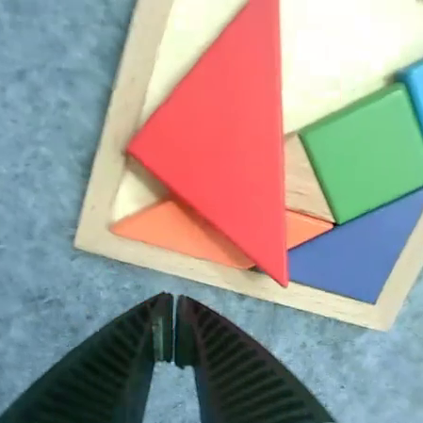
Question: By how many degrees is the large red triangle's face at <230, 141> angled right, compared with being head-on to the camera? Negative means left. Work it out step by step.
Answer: Normal (right, down, forward): (0.03, 0.17, -0.98)
Result: 4

